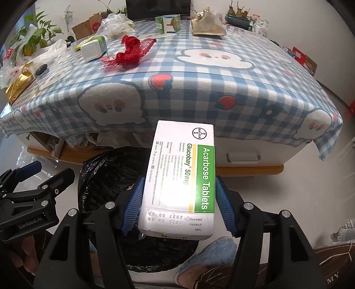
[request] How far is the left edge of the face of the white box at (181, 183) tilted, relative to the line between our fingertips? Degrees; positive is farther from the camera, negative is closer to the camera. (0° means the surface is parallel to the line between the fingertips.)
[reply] 0
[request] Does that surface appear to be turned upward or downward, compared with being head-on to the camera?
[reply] up
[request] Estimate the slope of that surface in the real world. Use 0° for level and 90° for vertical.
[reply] 1°
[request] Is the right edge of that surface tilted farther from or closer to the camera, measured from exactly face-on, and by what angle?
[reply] 0°
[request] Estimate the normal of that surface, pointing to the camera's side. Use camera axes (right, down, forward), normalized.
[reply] (-0.02, -0.53, -0.85)
